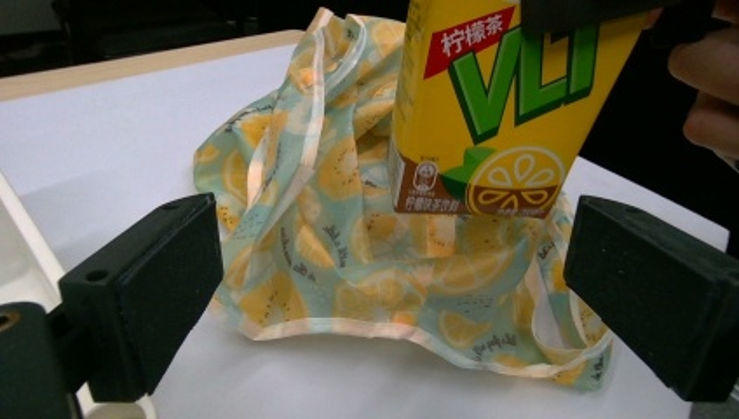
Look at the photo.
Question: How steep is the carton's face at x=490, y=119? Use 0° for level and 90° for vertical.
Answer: 82 degrees

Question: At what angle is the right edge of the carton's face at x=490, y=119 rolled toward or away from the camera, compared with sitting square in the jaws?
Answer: Toward by 1 degree

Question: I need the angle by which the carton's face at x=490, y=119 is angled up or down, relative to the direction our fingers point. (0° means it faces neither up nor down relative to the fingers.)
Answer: Down by 16 degrees

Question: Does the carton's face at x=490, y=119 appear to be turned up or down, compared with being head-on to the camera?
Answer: Down

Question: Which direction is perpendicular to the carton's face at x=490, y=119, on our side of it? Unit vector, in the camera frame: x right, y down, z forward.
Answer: (-0.02, 0.57, -0.82)

